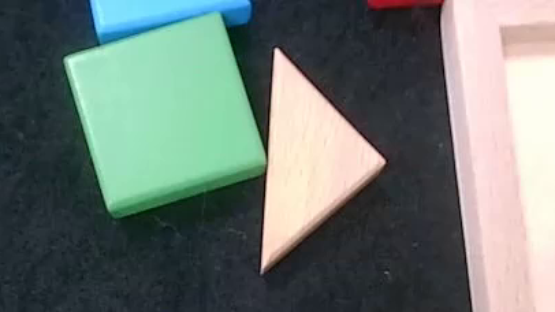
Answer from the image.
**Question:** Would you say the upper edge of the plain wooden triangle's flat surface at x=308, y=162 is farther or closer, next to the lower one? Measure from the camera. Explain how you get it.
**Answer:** Normal (right, down, forward): [0.05, -0.36, -0.93]
Result: farther

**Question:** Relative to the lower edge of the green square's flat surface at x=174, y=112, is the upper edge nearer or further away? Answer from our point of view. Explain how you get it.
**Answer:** Normal (right, down, forward): [0.07, -0.33, -0.94]
Result: further away

